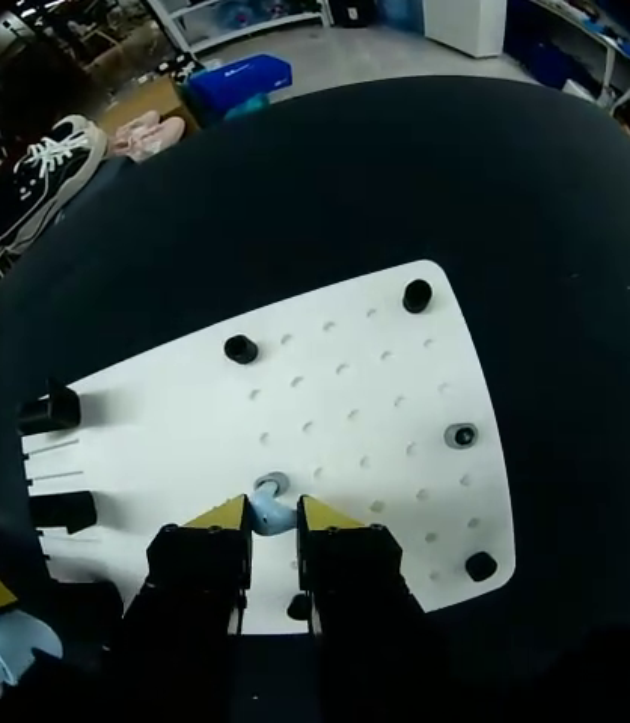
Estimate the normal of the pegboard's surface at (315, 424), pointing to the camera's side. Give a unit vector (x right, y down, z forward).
[-0.15, -0.20, -0.97]
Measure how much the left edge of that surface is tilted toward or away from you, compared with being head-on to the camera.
9° away
